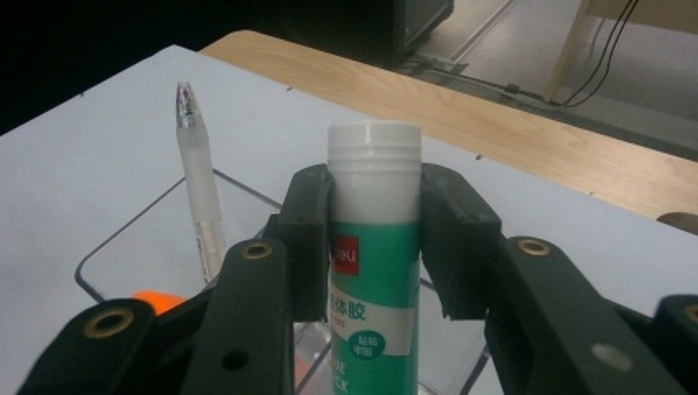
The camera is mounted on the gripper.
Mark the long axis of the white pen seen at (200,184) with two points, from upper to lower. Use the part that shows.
(182,82) and (217,280)
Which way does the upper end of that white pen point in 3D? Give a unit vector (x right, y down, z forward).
(-0.03, -0.94, -0.34)
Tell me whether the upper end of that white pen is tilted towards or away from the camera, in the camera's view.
Towards the camera.
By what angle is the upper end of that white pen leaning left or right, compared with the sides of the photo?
10 degrees left.
